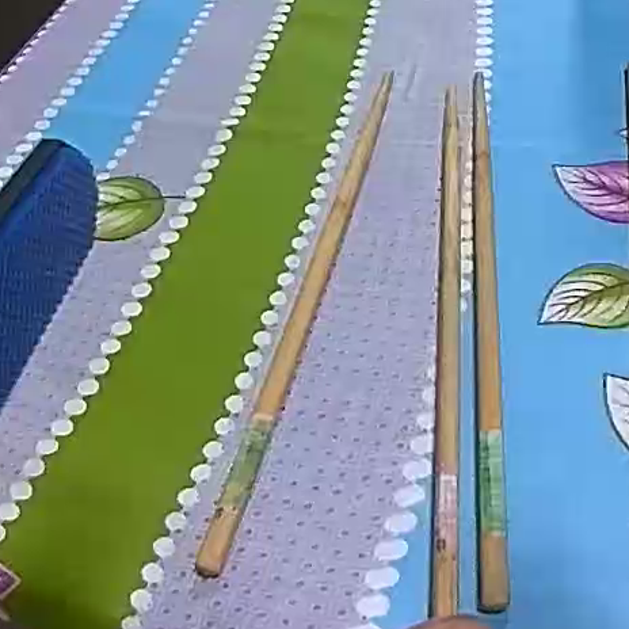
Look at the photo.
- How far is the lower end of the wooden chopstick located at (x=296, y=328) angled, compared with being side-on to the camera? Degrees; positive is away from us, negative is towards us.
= -38
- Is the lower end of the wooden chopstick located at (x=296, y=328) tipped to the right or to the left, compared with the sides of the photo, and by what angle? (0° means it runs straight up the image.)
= 20 degrees to the left
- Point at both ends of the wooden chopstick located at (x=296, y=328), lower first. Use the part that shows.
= (x=204, y=577) and (x=391, y=73)
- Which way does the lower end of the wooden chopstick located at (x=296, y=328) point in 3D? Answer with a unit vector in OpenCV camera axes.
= x=-0.27, y=0.77, z=-0.57
